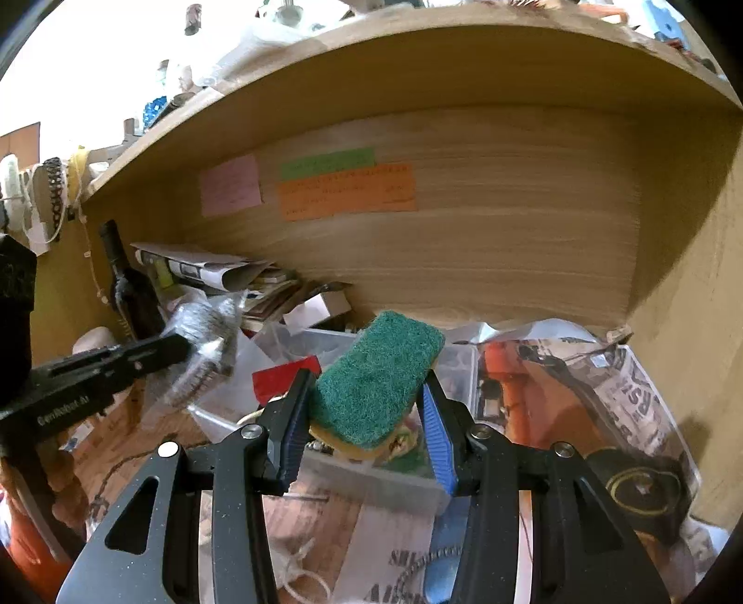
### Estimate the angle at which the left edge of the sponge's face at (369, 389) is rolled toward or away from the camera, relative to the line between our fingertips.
4 degrees away from the camera

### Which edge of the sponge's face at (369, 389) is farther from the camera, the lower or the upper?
the upper edge

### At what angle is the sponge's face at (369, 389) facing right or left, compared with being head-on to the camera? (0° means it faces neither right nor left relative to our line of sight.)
4 degrees left

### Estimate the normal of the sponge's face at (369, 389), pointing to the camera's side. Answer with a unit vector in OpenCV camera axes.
x=-0.05, y=-0.68, z=-0.73

